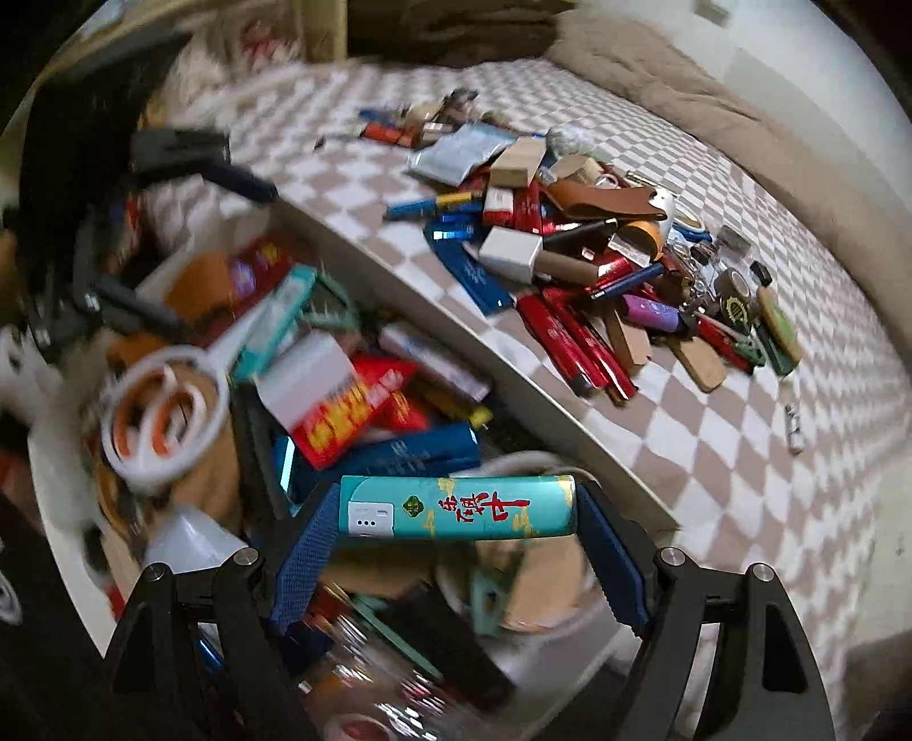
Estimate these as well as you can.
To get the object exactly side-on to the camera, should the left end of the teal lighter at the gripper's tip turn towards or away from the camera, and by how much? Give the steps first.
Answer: Ends: left column 339, row 504; right column 575, row 505
Axis, right to left (right, down, forward): (-1.00, 0.00, 0.02)
Result: Turn it towards the camera by 1°
